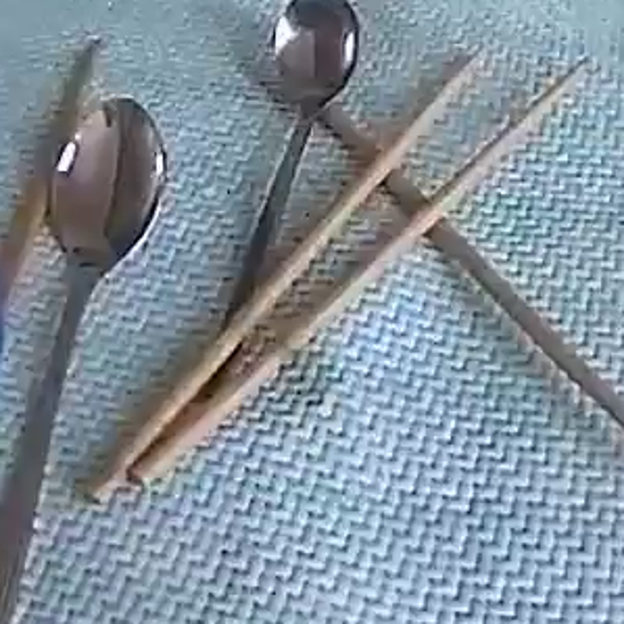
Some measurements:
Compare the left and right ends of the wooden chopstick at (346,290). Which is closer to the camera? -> Left.
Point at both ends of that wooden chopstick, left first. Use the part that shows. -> (102,504) and (586,67)
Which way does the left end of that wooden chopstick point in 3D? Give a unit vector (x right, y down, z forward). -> [-0.67, 0.61, -0.42]
